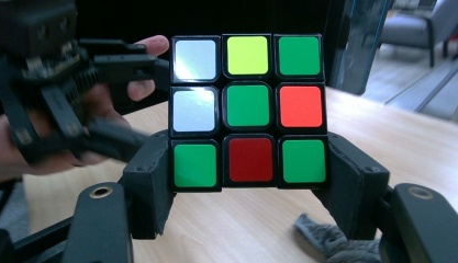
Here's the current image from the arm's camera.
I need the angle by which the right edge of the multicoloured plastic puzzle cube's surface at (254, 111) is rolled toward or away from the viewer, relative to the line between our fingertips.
Toward by 2°.
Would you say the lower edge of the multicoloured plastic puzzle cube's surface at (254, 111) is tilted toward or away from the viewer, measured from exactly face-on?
Toward.
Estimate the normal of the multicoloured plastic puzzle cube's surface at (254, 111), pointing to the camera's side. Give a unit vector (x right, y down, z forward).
x=-0.01, y=-0.11, z=-0.99
